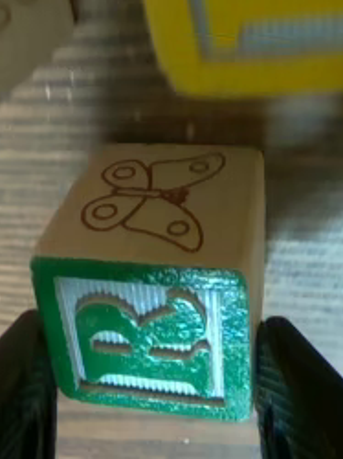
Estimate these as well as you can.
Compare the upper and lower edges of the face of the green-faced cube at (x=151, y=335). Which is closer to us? the upper edge
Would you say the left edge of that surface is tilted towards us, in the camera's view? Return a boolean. false
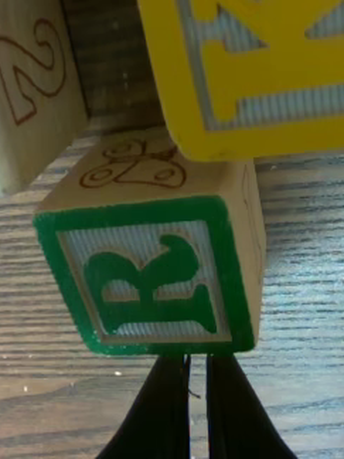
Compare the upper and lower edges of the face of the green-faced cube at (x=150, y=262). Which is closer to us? the upper edge
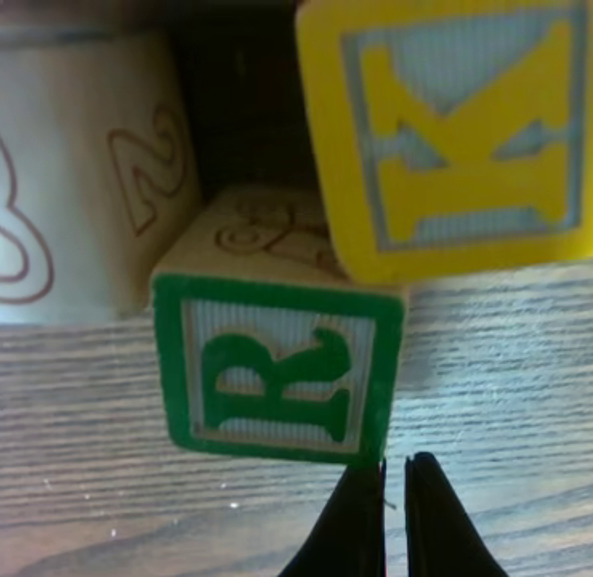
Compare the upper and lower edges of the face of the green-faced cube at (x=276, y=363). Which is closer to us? the upper edge
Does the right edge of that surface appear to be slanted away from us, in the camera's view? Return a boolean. false
